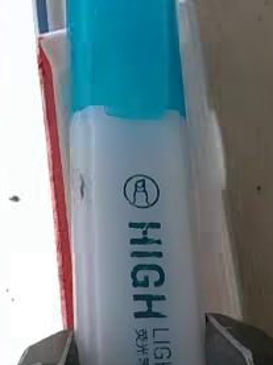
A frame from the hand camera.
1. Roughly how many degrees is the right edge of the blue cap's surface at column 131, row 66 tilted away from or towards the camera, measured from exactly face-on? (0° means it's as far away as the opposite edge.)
8 degrees away from the camera
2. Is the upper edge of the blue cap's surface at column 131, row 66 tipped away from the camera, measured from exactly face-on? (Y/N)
Y
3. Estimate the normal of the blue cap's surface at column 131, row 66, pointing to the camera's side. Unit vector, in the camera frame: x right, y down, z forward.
(0.12, -0.46, -0.88)
